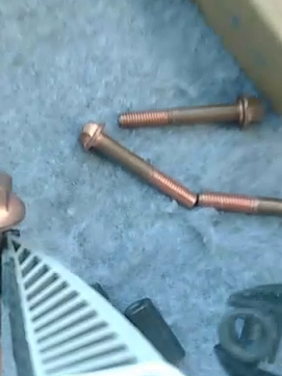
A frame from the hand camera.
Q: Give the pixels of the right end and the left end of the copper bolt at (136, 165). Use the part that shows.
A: (196, 203) and (81, 130)
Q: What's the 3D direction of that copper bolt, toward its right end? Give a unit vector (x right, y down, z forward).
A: x=0.82, y=0.55, z=0.17
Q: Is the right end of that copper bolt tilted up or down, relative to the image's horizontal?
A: Down
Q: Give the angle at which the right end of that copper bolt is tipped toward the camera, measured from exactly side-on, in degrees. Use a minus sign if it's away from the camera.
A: -8
